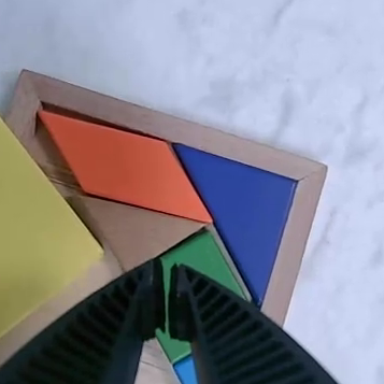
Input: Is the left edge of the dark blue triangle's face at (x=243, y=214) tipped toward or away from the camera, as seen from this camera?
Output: Toward
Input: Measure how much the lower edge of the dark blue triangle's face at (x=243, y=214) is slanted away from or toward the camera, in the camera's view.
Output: 1 deg toward
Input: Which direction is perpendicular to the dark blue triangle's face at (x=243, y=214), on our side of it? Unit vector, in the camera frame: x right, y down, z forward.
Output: [0.07, -0.07, -1.00]
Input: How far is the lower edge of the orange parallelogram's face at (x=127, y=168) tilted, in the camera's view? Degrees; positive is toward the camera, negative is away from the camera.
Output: 6
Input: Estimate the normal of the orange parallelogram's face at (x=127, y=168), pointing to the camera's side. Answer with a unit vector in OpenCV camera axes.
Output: [0.07, -0.06, -1.00]
